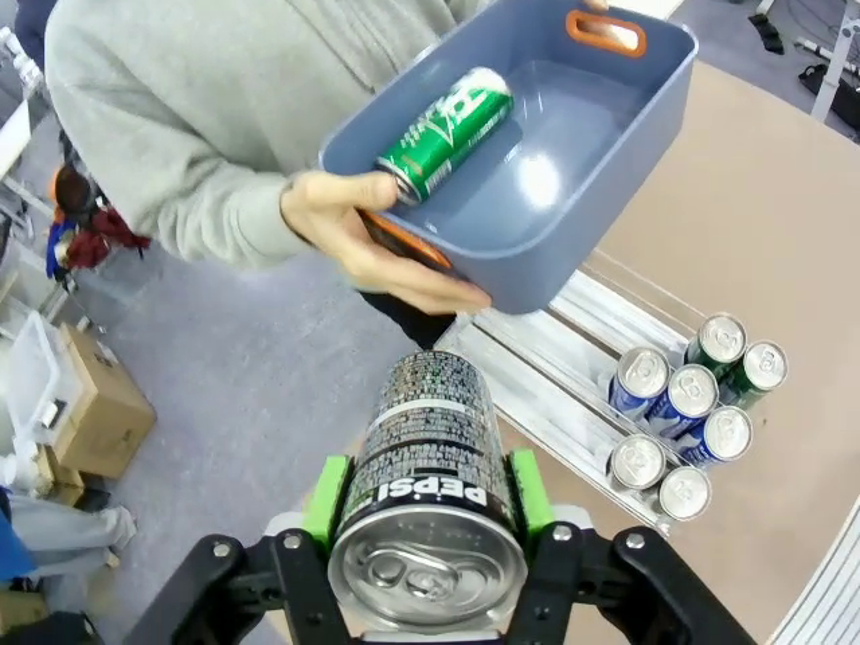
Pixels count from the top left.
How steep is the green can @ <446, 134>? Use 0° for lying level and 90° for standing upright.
3°

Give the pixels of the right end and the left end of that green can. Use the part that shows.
<504, 79> and <390, 191>

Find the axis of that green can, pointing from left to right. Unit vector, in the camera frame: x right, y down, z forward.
(0.66, -0.75, 0.06)

